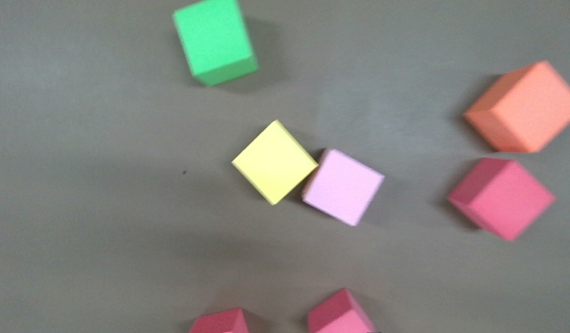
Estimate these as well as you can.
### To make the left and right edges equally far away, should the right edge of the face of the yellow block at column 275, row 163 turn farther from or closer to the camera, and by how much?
Turn it 5° farther from the camera

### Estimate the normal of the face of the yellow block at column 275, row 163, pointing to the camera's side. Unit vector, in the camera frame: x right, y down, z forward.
x=-0.05, y=0.05, z=-1.00

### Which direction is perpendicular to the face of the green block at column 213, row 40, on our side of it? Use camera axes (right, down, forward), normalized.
x=-0.05, y=0.05, z=-1.00

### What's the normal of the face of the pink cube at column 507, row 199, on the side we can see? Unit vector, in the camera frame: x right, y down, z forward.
x=-0.06, y=0.03, z=-1.00

